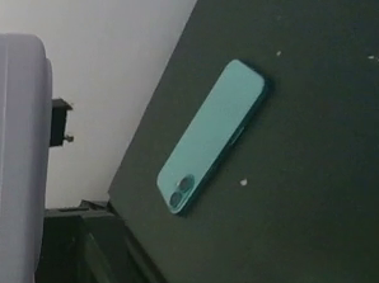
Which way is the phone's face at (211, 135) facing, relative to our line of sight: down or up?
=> Up.
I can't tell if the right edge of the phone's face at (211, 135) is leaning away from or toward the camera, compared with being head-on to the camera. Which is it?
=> Toward.
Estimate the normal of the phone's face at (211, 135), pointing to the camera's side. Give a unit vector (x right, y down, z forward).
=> (-0.81, -0.33, -0.49)
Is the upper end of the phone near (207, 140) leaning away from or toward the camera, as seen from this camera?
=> Toward.
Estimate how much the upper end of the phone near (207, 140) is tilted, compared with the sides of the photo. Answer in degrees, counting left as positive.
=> -32
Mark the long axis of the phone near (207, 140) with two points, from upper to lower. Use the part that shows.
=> (252, 66) and (164, 208)
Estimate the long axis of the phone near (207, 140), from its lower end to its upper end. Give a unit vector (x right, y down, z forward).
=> (0.48, -0.85, -0.20)
